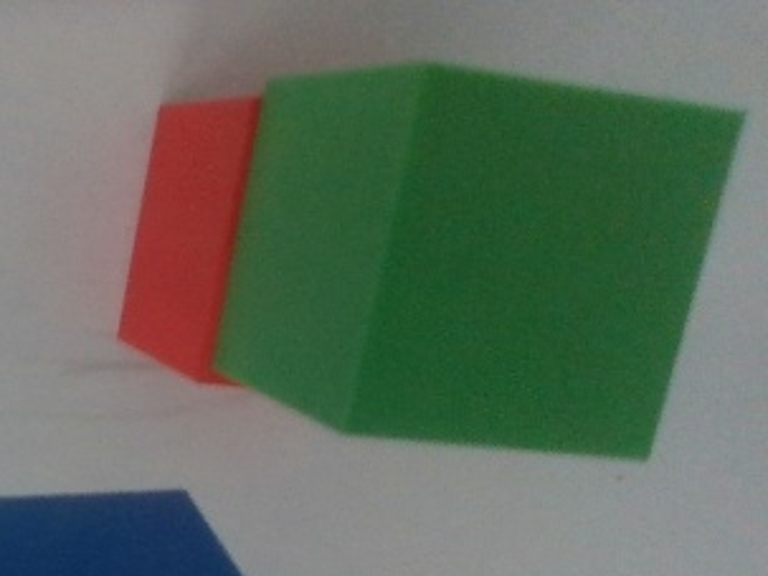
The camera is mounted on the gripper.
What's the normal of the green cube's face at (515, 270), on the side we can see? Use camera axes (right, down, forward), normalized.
x=0.45, y=0.17, z=-0.88
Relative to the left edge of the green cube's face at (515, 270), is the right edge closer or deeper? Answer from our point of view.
deeper
